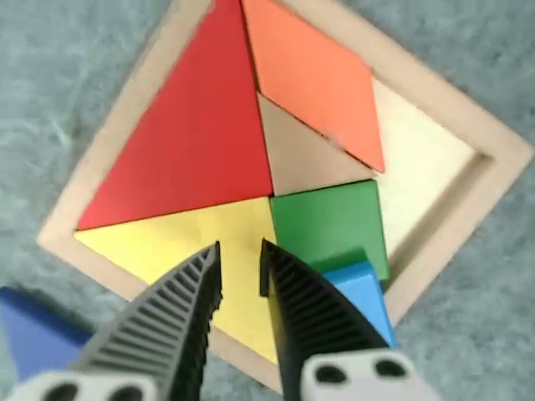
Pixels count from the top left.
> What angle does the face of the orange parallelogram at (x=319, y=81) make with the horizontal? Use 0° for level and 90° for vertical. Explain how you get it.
Normal (right, down, forward): x=-0.03, y=0.17, z=-0.98
Up: x=-0.03, y=0.17, z=-0.98
Result: 0 deg.
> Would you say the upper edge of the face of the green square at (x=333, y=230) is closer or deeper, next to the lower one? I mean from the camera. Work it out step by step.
Normal (right, down, forward): x=0.00, y=0.16, z=-0.99
Result: Closer.
